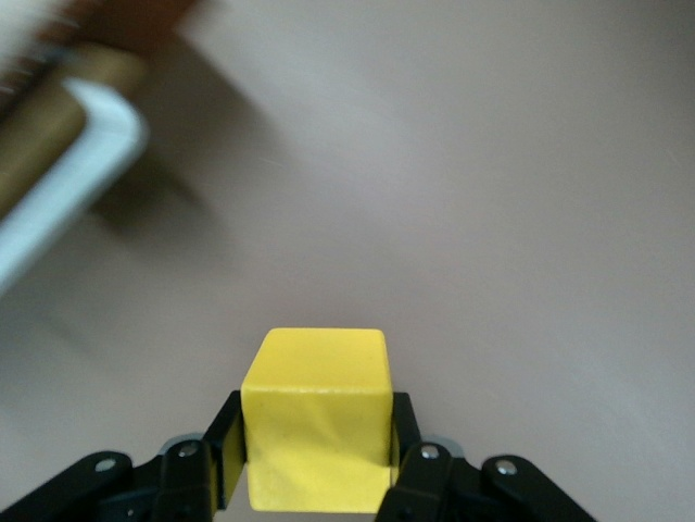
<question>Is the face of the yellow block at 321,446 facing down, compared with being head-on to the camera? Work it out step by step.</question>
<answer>Normal (right, down, forward): x=-0.05, y=0.19, z=-0.98
Result: Yes.</answer>
